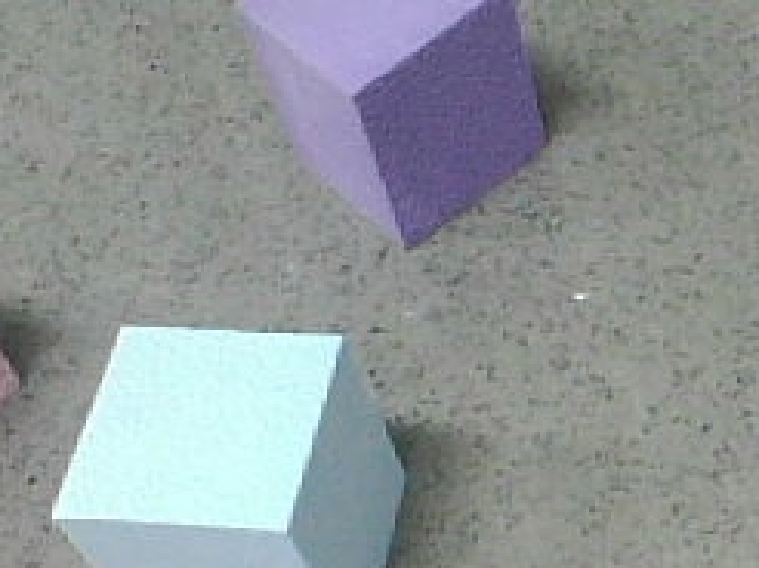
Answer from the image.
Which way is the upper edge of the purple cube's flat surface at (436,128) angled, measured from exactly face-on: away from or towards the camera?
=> Towards the camera.
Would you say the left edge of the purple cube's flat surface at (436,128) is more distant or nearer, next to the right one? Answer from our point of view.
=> Nearer.
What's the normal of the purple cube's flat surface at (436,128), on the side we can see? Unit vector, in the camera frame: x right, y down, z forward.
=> (0.59, 0.46, -0.67)
